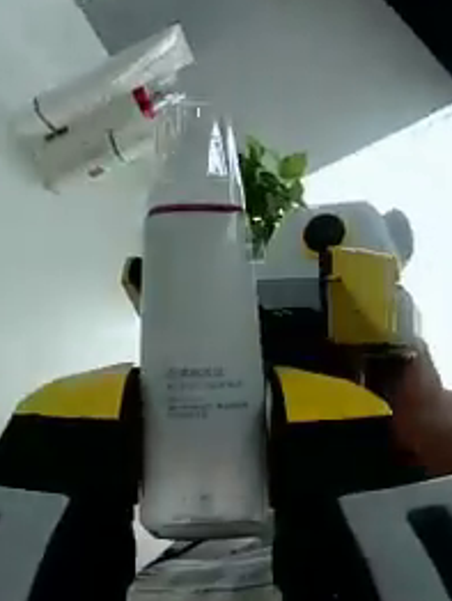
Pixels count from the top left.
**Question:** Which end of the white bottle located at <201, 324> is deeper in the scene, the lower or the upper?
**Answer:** the upper end

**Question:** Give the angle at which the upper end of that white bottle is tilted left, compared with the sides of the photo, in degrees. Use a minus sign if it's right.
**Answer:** 0

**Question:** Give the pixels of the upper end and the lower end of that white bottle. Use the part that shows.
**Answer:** <200, 106> and <200, 538>

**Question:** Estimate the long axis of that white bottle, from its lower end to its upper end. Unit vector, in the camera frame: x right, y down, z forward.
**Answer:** x=-0.03, y=-0.94, z=0.34

